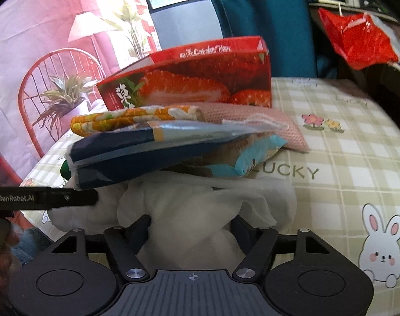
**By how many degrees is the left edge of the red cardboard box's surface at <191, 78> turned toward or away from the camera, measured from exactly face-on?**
19 degrees away

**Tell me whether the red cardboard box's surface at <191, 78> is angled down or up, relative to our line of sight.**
down

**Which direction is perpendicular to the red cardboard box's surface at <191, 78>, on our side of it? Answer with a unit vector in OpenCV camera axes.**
x=-0.28, y=0.66, z=-0.70

